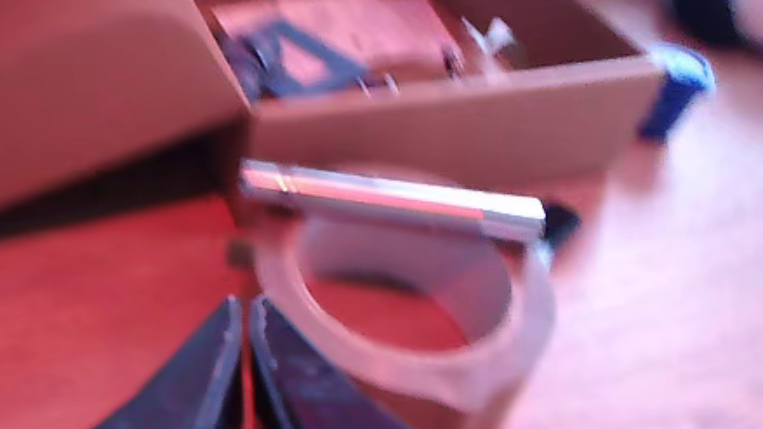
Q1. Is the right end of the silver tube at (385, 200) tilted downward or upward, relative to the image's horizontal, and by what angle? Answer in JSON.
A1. {"direction": "down", "degrees": 8}

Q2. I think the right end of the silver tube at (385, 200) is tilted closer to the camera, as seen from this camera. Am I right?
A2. No

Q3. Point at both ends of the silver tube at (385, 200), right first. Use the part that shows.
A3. (544, 222) and (239, 180)

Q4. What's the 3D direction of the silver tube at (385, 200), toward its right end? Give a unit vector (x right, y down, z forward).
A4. [0.98, 0.13, 0.15]

